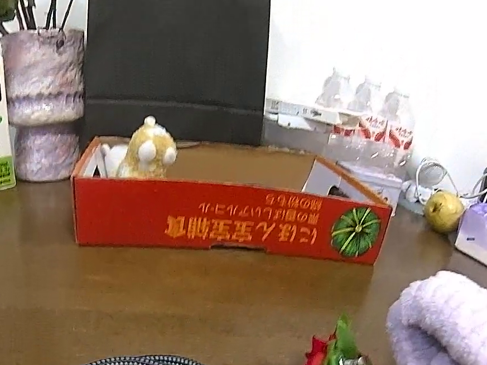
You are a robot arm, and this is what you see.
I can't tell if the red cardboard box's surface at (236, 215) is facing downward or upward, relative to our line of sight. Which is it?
downward
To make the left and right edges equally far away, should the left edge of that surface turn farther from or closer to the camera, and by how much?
turn it 12° farther from the camera
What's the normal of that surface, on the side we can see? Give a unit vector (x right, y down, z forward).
(0.21, 0.32, -0.92)
